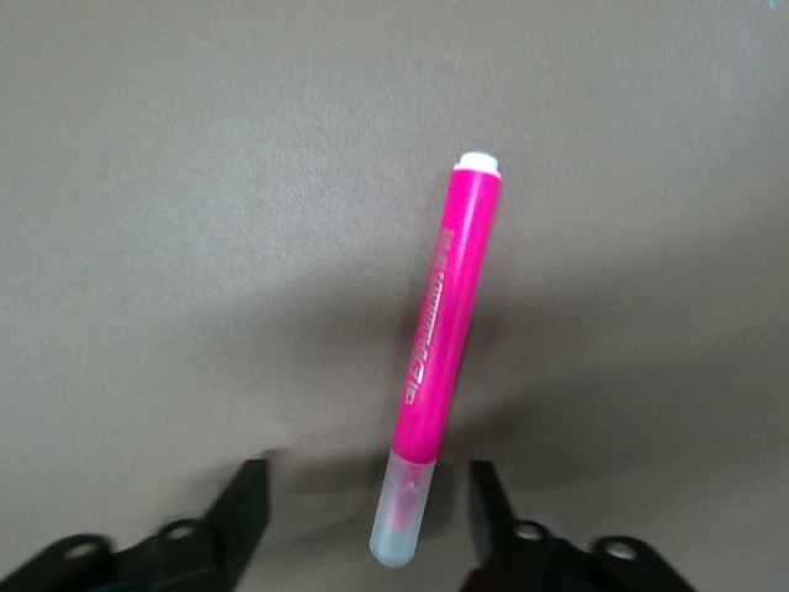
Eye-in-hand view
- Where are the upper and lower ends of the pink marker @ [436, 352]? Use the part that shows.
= [480, 152] and [389, 566]
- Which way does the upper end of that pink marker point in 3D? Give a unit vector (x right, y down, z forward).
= (0.20, -0.97, -0.14)
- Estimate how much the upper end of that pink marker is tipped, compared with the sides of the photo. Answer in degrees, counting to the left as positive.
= -12
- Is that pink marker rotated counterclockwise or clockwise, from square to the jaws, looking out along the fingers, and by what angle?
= 12° clockwise
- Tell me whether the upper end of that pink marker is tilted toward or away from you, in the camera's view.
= Toward me
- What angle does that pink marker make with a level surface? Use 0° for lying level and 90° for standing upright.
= 3°
